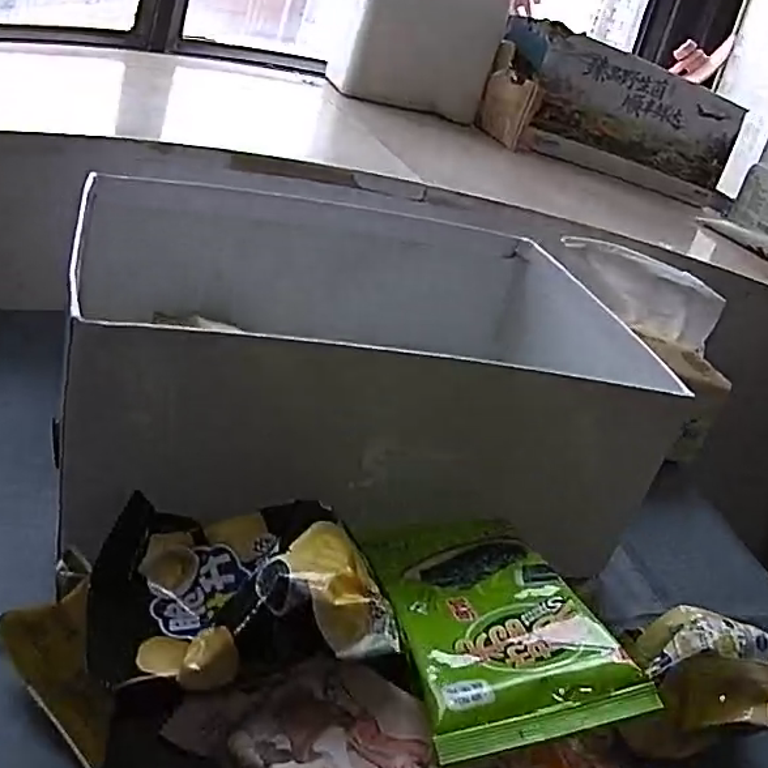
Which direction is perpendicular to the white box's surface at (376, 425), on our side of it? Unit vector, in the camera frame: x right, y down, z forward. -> x=0.28, y=0.50, z=-0.82
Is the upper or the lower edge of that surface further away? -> The lower edge.
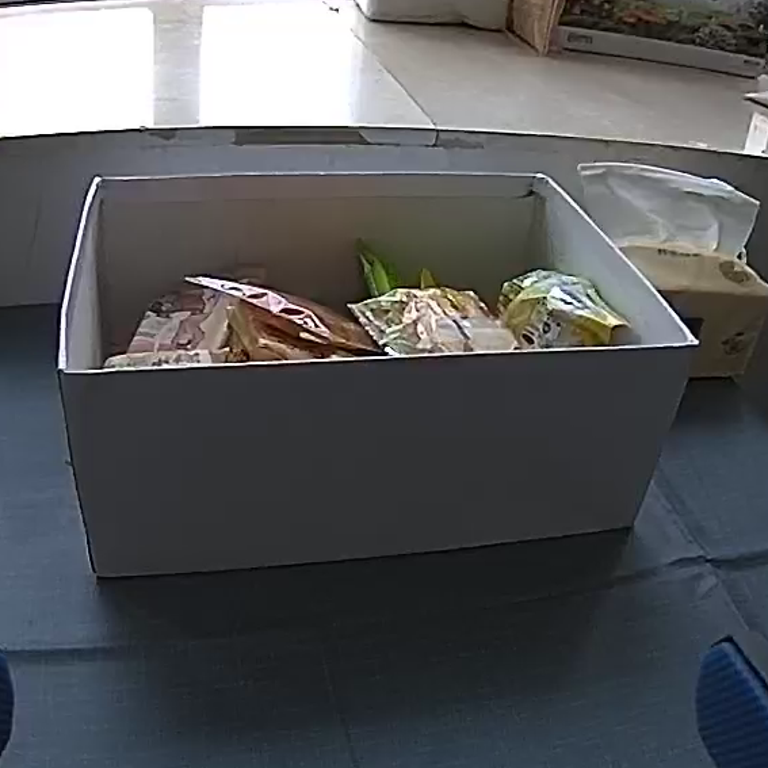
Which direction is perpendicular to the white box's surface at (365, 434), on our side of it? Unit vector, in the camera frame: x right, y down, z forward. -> x=0.22, y=0.58, z=-0.78
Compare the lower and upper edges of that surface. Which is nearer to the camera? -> The upper edge.
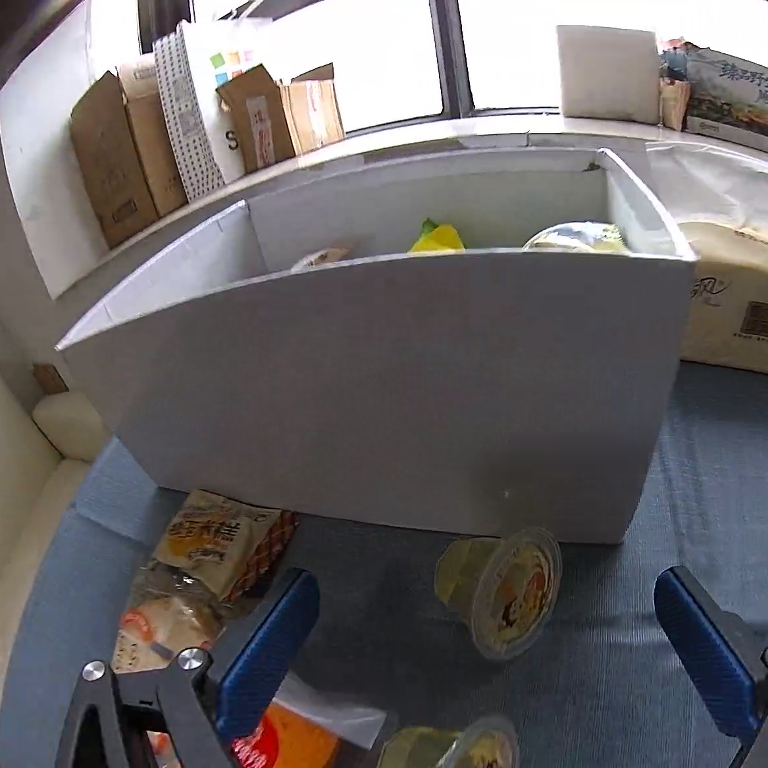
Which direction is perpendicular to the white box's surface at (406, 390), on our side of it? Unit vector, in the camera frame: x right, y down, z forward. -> x=-0.32, y=0.64, z=-0.70
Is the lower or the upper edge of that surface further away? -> The lower edge.
